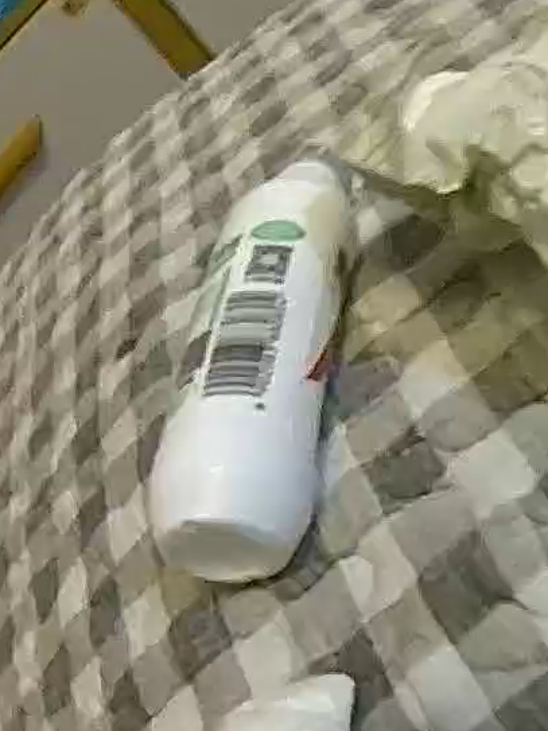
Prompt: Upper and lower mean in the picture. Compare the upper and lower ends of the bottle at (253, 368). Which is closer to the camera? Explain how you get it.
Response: Ends: upper (311, 159); lower (221, 582)
Axis, lower to upper (right, down, forward): x=0.13, y=-0.82, z=0.56
Result: lower

